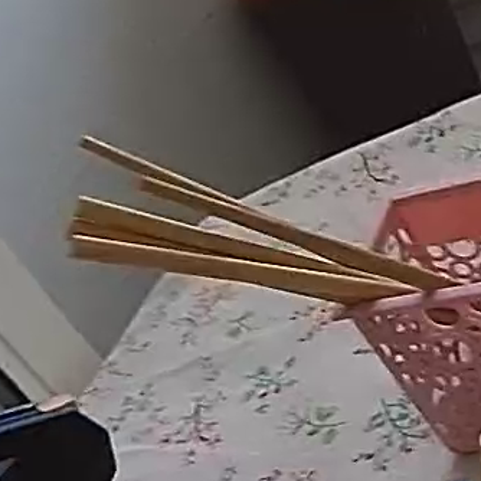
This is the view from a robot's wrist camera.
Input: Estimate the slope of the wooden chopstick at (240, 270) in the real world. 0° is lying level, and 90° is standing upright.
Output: 49 degrees
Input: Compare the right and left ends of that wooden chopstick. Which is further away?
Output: the right end
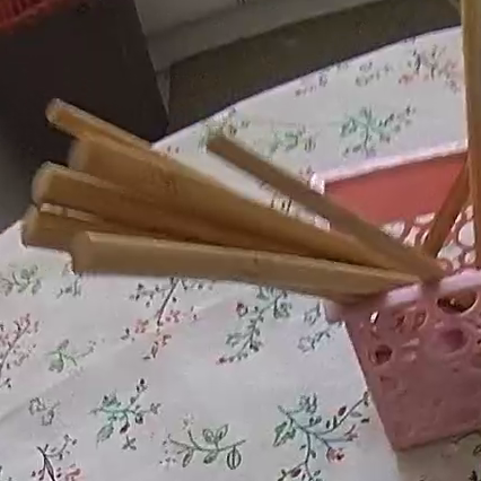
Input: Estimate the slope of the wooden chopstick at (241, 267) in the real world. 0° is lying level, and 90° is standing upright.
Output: 50 degrees
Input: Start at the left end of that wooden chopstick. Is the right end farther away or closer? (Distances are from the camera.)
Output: farther away
